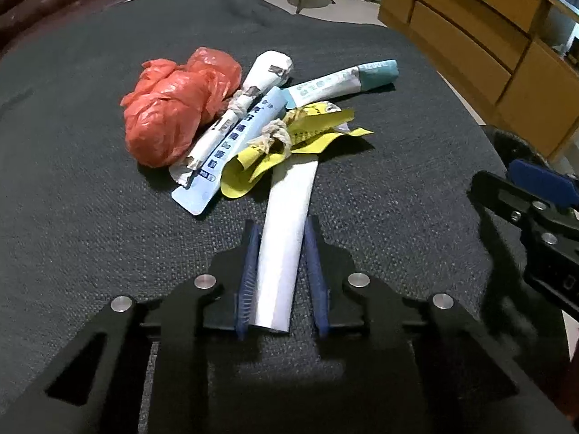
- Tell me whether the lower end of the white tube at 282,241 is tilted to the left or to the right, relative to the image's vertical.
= to the left
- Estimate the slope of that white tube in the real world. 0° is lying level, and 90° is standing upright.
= 3°
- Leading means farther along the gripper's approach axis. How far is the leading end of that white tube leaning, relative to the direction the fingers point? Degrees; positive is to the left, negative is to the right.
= -10
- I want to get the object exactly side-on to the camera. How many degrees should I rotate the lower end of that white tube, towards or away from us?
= turn it 26° away from us
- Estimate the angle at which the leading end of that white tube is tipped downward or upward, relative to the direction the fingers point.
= 34° upward
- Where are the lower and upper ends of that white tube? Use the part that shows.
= 268,329 and 295,151
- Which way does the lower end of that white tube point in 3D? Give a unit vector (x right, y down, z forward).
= [-0.12, 0.87, -0.48]
